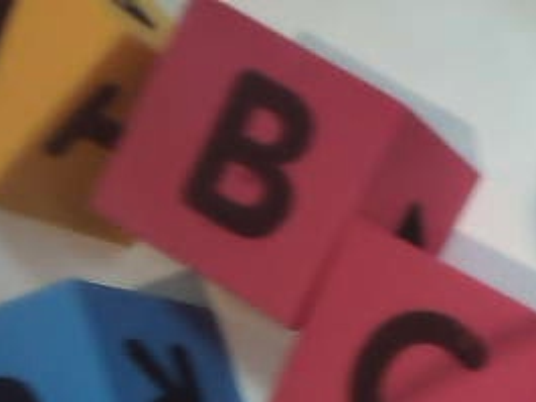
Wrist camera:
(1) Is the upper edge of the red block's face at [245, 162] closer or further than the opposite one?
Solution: Further.
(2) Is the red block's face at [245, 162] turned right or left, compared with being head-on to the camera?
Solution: Left.
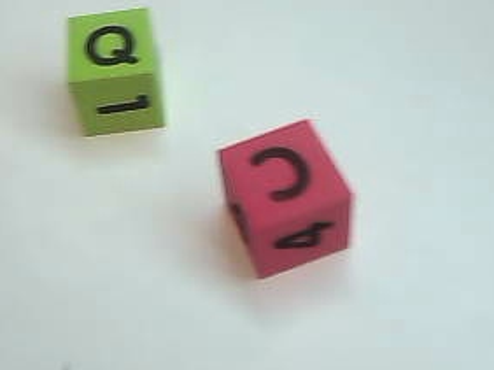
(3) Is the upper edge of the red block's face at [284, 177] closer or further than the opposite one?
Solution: Further.
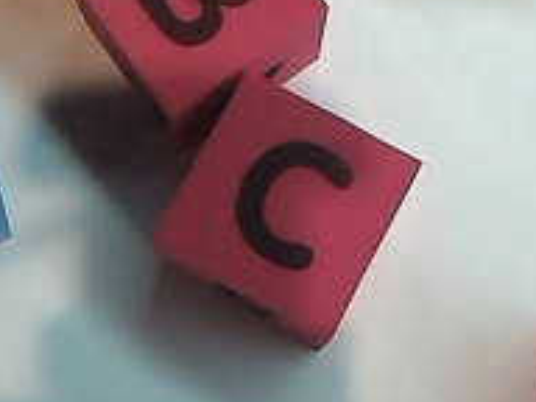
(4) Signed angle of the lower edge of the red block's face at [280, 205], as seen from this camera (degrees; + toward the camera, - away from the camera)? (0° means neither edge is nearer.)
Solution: 9
